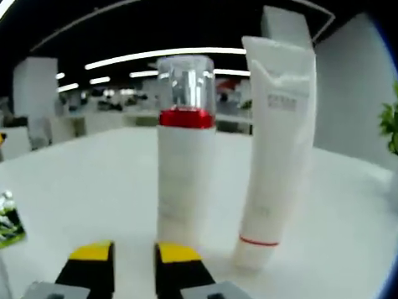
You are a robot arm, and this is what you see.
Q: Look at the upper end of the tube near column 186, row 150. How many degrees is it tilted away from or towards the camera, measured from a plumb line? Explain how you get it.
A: Ends: upper column 187, row 55; lower column 176, row 245
Axis, lower to upper (right, down, forward): [0.08, -0.99, -0.14]
Up: [0.05, -0.97, -0.24]
Result: 5° away
